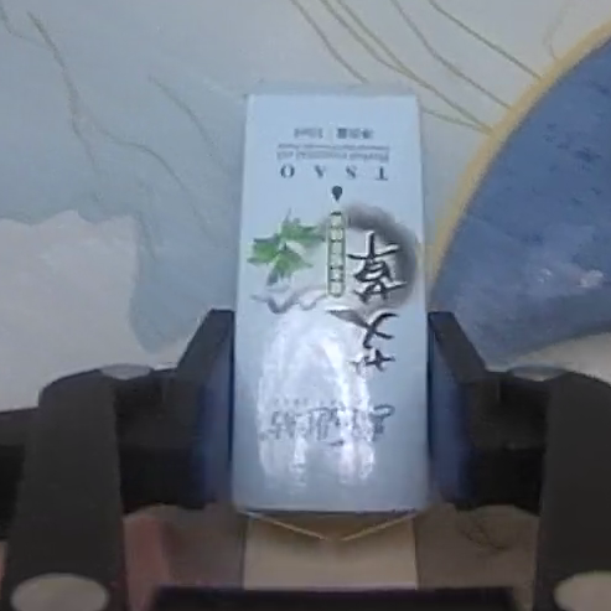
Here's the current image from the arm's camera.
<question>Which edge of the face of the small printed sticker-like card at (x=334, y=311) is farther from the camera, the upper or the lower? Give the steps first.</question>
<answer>Normal (right, down, forward): x=-0.01, y=-0.21, z=-0.98
Result: upper</answer>
